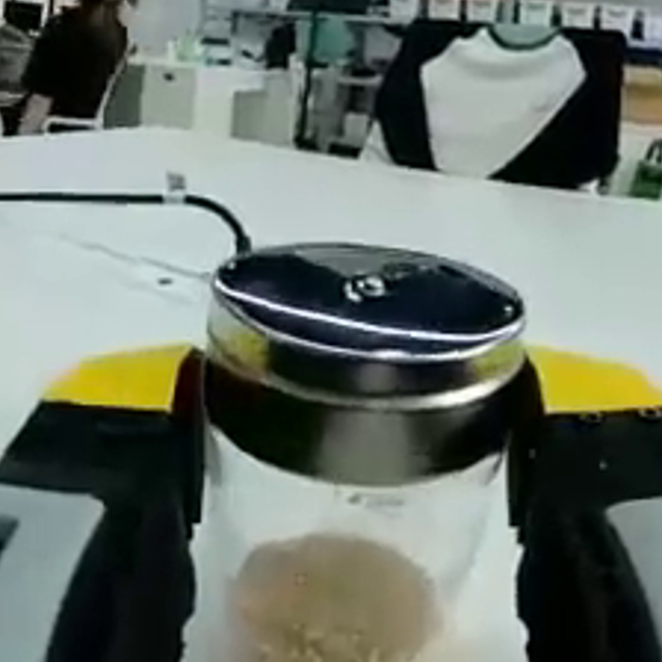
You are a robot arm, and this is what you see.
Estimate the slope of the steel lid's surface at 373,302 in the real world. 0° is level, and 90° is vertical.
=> 6 degrees.
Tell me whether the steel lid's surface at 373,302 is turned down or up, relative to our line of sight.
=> Up.
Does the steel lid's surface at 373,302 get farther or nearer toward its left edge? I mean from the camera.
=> Nearer.
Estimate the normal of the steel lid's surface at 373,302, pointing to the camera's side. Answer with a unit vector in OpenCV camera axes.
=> [0.10, -0.85, -0.52]
